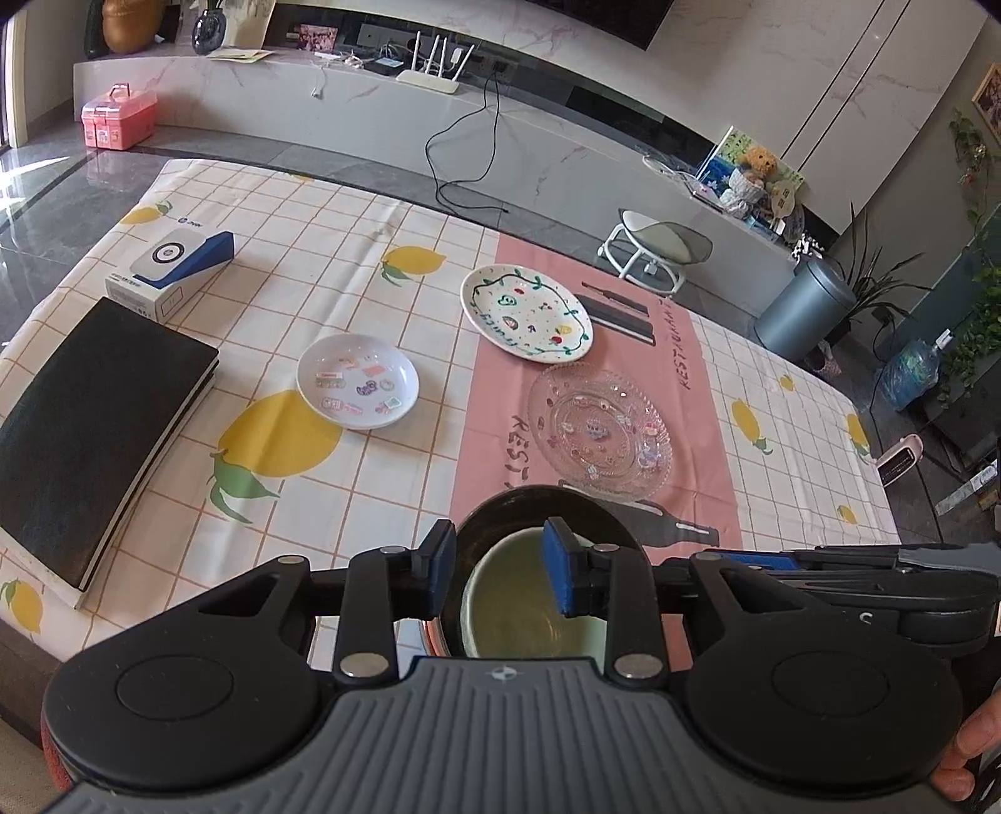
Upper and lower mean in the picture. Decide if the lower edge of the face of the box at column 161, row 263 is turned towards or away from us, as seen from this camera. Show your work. Normal (right, down, forward): x=0.34, y=-0.59, z=-0.73
Result: Towards.
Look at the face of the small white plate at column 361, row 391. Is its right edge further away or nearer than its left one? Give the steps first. Normal (right, down, forward): x=0.36, y=-0.62, z=-0.70
Result: Further away.
